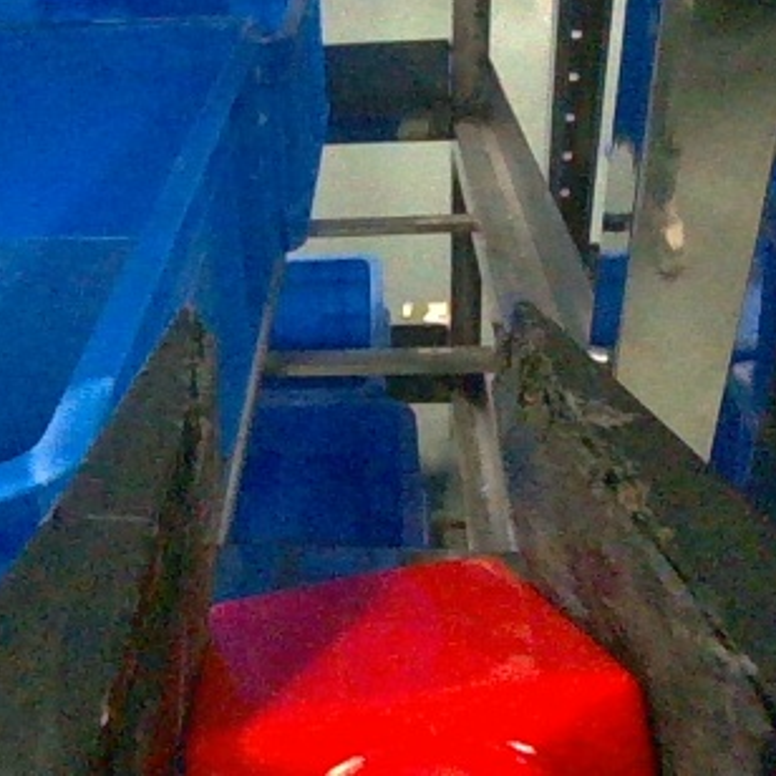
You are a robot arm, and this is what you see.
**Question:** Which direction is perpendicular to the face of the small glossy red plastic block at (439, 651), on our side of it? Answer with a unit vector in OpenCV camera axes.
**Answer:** x=-0.05, y=-0.95, z=-0.31

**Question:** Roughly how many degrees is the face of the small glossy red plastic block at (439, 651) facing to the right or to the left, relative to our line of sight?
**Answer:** left by 2°

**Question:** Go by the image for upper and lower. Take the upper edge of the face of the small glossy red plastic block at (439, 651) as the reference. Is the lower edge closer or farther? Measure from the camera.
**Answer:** closer

